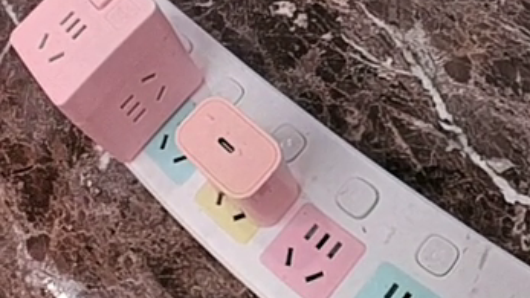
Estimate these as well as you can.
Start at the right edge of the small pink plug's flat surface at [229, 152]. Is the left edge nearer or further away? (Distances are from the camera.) Further away
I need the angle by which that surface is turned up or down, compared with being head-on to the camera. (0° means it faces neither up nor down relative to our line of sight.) 23 degrees up
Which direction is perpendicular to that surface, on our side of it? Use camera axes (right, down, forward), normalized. (-0.22, -0.38, -0.90)
